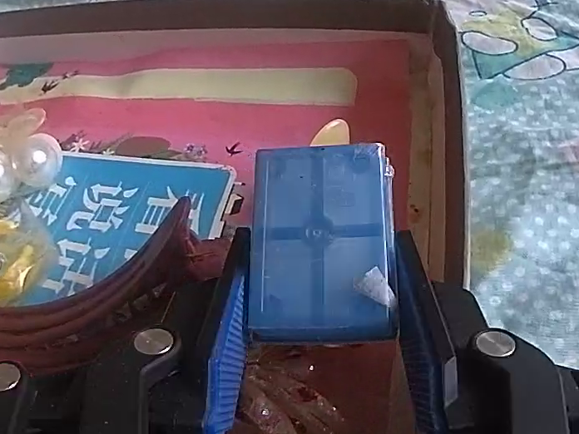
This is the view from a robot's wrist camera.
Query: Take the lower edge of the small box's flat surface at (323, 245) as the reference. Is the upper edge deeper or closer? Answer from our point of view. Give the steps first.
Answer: Normal (right, down, forward): x=-0.20, y=-0.32, z=-0.93
Result: deeper
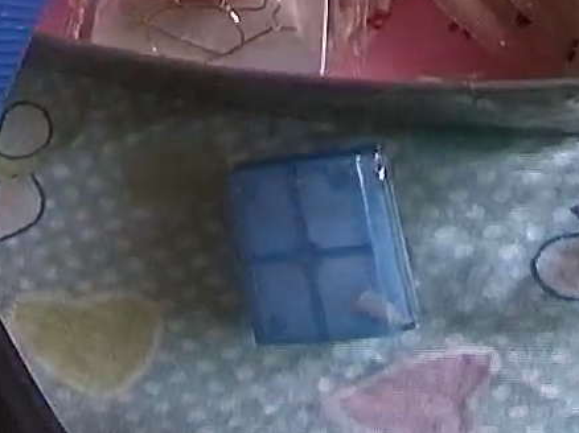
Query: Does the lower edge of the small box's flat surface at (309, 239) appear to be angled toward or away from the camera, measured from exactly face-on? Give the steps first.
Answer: Normal (right, down, forward): x=-0.28, y=0.14, z=-0.95
Result: away
